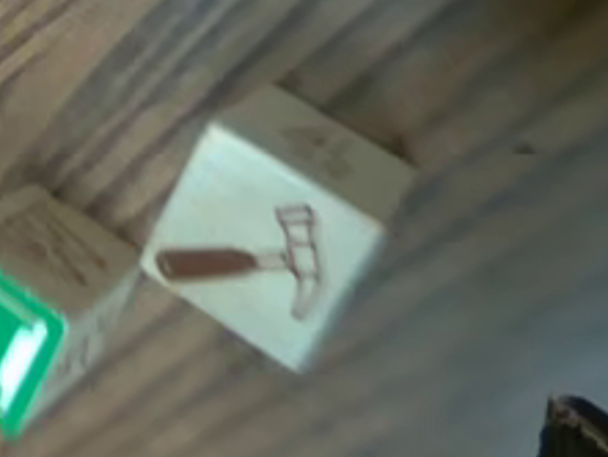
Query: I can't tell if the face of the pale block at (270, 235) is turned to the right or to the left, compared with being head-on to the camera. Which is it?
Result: left
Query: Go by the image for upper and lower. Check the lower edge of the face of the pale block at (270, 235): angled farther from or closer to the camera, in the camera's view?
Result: farther
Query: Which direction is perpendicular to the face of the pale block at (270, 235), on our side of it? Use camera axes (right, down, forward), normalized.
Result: (-0.25, 0.33, -0.91)
